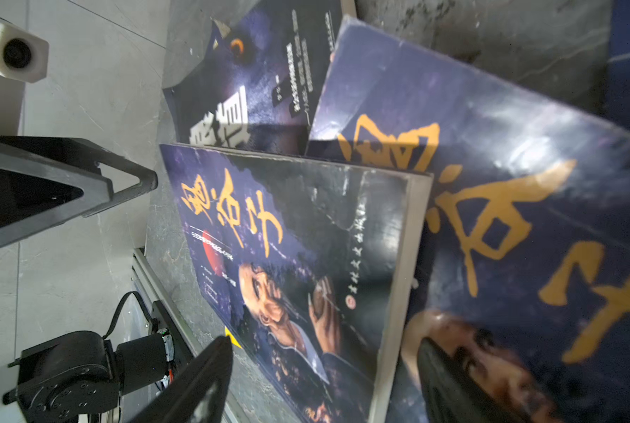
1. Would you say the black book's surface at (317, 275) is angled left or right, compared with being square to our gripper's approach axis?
left
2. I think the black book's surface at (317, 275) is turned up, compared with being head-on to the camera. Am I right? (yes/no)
no
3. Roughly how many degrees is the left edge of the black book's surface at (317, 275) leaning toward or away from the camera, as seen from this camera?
48 degrees away
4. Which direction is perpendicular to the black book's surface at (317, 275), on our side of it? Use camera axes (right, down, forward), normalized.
[-0.70, 0.19, -0.69]
